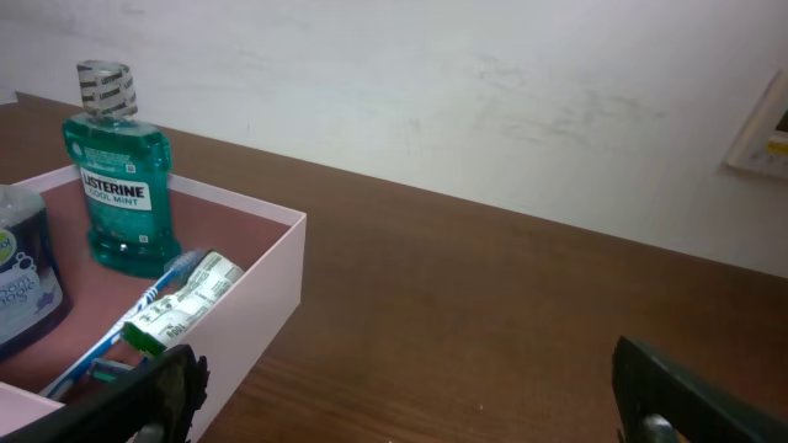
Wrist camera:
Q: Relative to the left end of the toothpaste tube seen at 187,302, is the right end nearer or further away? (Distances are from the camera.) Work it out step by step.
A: Ends: right 232,260; left 136,349
Axis, left to right (right, down, forward): (0.28, -0.49, 0.82)
Result: Further away
